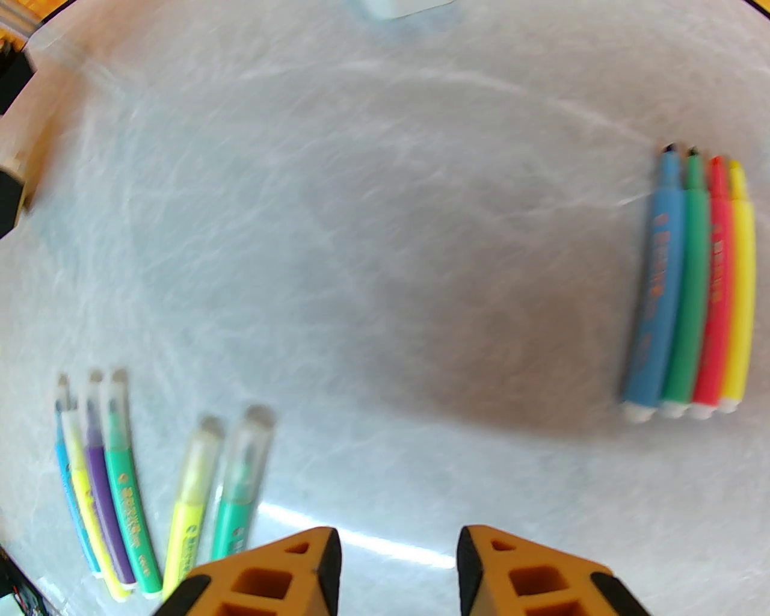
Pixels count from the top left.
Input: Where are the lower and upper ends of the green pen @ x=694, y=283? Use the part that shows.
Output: x=671, y=417 and x=694, y=147
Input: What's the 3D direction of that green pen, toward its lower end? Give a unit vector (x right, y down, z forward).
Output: x=-0.23, y=0.97, z=-0.05
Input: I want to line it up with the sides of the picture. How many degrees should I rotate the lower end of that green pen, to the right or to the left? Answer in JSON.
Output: {"turn": "right", "degrees": 5}
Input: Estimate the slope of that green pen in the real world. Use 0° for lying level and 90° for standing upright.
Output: 1 degree
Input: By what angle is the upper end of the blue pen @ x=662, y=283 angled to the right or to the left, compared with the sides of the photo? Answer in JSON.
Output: {"direction": "right", "degrees": 7}
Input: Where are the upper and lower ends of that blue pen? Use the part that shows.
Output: x=668, y=144 and x=634, y=422
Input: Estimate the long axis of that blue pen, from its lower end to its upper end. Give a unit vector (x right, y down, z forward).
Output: x=0.25, y=-0.97, z=0.05
